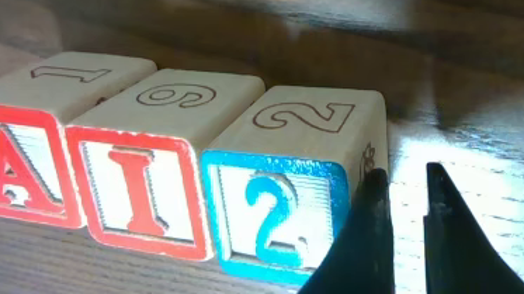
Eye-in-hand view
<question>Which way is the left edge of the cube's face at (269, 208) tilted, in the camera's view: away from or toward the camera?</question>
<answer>Away.</answer>
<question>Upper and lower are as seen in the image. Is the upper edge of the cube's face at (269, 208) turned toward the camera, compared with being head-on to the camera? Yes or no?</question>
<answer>Yes.</answer>
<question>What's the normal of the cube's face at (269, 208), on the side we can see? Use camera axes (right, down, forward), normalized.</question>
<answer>(-0.43, 0.46, -0.78)</answer>
